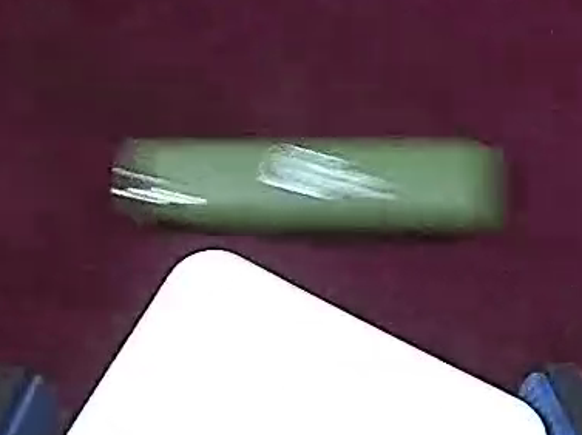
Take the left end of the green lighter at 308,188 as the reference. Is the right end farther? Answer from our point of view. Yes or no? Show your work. Ends: right 504,195; left 111,179
Axis, left to right (right, down, forward): [0.97, 0.05, -0.24]
Result: No.
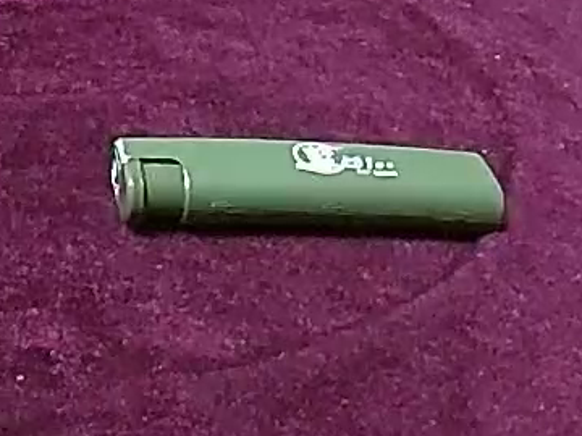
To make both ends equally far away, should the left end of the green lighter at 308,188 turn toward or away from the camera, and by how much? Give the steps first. Ends: left 110,185; right 505,201
Axis, right to left (right, down, forward): [-0.96, -0.01, -0.29]
Result: Turn it 19 degrees away from the camera.
